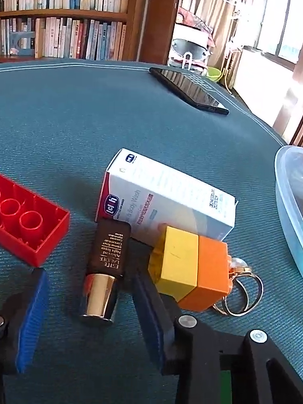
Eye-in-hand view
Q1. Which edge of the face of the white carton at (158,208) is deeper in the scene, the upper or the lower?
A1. Lower.

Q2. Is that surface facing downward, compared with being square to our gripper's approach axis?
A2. Yes.

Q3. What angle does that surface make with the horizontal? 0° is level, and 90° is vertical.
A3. 87°.

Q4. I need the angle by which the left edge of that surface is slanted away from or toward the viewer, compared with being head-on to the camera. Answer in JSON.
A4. {"direction": "away", "degrees": 14}

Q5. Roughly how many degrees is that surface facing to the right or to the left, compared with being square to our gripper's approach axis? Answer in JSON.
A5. {"direction": "left", "degrees": 27}

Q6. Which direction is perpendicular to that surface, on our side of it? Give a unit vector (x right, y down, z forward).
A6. (-0.21, 0.61, -0.76)

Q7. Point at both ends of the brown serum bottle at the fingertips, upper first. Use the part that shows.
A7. (114,219) and (95,322)

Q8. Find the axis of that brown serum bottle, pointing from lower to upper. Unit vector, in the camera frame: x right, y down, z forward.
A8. (0.03, -0.74, 0.67)

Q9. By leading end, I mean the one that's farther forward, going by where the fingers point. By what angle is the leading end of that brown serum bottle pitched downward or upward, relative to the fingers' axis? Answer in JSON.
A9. {"direction": "up", "degrees": 36}

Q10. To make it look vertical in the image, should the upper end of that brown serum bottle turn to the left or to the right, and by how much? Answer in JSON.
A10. {"turn": "left", "degrees": 10}

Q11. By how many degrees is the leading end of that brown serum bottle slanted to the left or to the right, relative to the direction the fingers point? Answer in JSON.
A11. {"direction": "right", "degrees": 14}

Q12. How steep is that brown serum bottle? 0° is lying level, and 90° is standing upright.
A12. 3°.

